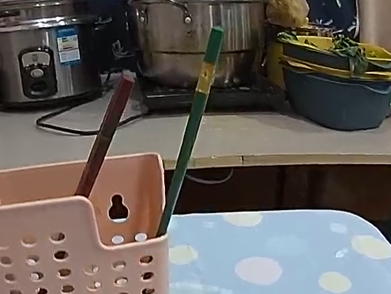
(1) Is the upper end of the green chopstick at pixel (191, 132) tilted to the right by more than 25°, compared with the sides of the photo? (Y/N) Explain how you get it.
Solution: Ends: upper (218, 26); lower (159, 237)
Result: N
